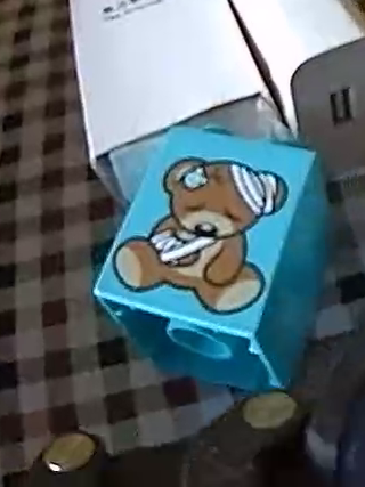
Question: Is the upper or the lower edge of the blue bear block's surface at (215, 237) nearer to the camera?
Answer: the lower edge

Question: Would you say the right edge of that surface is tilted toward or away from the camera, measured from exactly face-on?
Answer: toward the camera

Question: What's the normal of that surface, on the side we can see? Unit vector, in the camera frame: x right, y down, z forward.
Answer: (-0.27, -0.52, -0.81)

